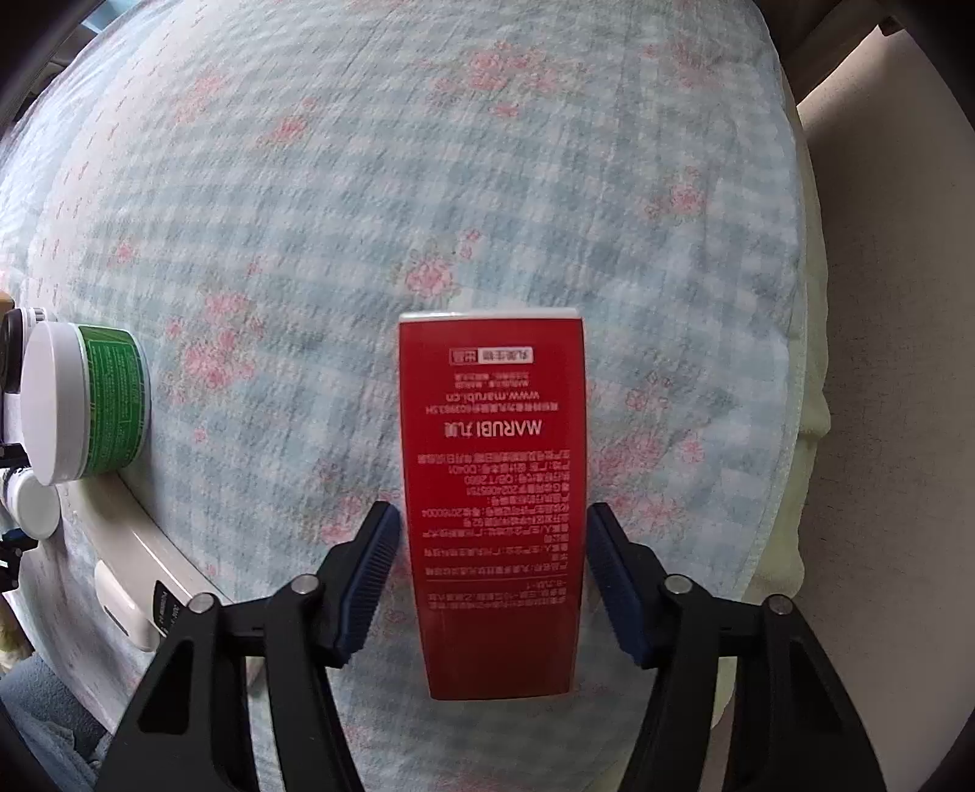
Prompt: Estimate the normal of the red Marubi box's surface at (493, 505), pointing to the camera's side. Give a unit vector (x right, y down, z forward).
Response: (0.02, 0.00, -1.00)

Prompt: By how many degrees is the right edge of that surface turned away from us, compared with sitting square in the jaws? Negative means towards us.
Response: 1

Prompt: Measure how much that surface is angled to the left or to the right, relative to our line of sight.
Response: to the right by 2°

